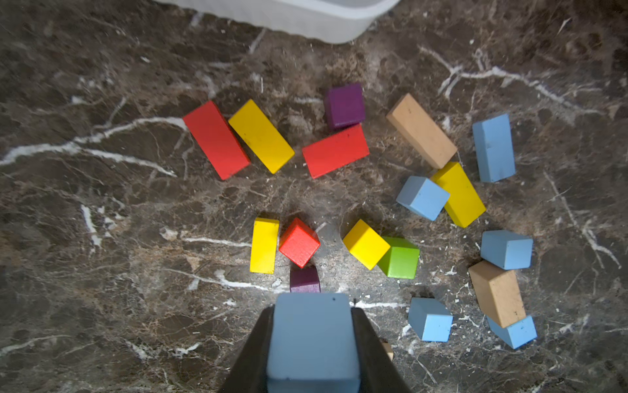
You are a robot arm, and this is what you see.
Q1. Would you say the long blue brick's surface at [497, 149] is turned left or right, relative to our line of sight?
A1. Right.

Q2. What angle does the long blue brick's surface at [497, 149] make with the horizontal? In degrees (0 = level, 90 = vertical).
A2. 1 deg.

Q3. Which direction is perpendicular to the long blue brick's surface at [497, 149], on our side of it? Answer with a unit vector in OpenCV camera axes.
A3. (0.09, 0.16, -0.98)

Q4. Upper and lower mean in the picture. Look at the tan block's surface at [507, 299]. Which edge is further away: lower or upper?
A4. Lower.

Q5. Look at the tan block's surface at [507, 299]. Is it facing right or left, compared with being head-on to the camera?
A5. Right.

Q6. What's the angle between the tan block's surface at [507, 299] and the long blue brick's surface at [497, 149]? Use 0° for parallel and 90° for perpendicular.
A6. 0 deg.

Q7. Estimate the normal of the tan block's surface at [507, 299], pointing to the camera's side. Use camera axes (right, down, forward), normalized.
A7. (0.10, 0.16, -0.98)

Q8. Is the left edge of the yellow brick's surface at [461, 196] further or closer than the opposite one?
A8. Closer.

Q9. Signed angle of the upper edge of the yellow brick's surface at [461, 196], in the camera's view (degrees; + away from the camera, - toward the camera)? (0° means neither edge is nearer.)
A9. -13

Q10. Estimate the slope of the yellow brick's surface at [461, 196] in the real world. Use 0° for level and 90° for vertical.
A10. 0 deg.

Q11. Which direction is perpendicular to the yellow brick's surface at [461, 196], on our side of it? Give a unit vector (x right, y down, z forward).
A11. (0.11, 0.17, -0.98)

